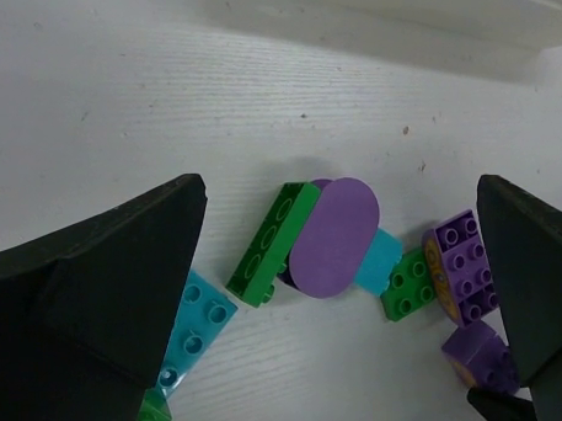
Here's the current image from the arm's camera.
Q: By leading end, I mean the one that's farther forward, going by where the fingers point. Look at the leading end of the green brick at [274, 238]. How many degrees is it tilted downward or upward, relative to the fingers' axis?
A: Up by 15°
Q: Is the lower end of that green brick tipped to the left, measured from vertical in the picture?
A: Yes
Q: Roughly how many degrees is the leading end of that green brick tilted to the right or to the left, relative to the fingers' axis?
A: Right by 26°
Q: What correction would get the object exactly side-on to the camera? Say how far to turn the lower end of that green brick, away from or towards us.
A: Turn it away from us by 6°
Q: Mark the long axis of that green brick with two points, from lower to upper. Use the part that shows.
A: [242, 300] and [305, 180]
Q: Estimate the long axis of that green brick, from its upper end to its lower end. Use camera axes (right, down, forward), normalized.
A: x=-0.46, y=0.87, z=-0.15
